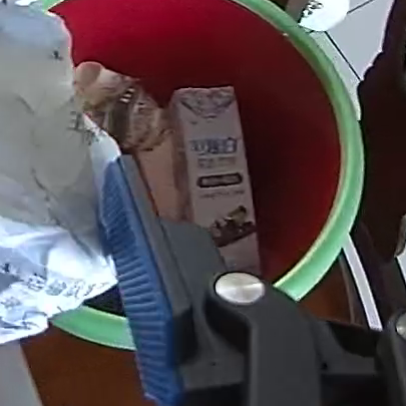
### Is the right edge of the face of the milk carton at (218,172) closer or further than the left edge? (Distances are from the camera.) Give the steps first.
Normal (right, down, forward): (0.30, -0.19, -0.93)
Result: further

